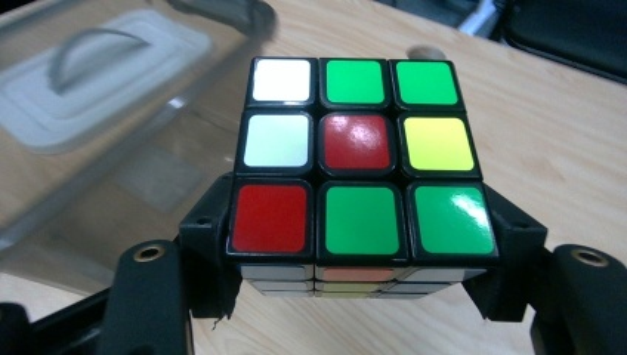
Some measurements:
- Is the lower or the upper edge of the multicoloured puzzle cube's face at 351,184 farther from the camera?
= the upper edge
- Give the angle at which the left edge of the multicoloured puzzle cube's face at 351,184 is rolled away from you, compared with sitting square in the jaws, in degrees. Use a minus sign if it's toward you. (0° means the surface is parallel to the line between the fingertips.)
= 1
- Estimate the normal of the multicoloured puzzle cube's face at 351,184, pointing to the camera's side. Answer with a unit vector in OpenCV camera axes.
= (-0.01, -0.47, -0.88)
